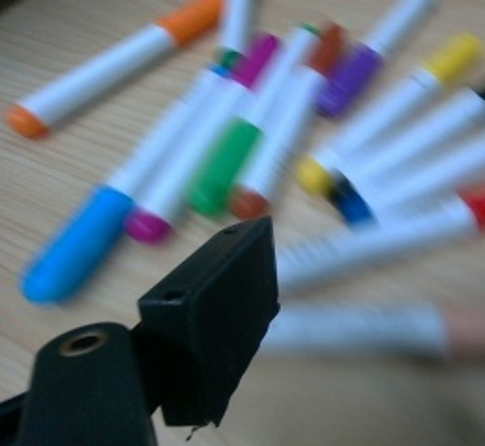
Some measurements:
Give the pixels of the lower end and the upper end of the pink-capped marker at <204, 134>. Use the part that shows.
<131, 237> and <273, 36>
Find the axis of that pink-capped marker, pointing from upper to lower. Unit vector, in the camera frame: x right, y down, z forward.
x=-0.41, y=0.81, z=-0.41
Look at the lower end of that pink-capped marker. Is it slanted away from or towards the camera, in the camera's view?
towards the camera
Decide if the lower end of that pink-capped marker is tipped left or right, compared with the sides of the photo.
left
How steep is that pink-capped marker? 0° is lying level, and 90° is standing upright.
1 degree
